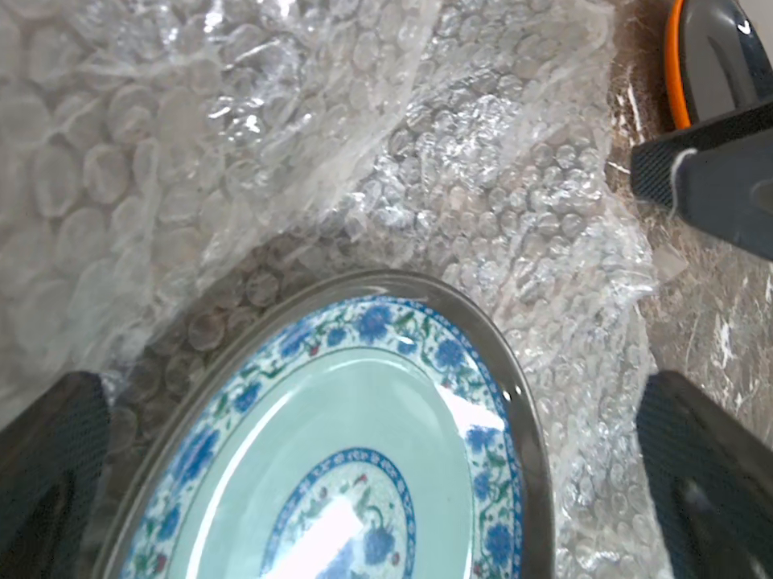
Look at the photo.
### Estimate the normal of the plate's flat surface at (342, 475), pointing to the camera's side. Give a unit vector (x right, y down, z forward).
x=0.62, y=0.04, z=-0.78

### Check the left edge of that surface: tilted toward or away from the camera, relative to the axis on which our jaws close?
toward the camera

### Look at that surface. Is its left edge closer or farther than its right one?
closer

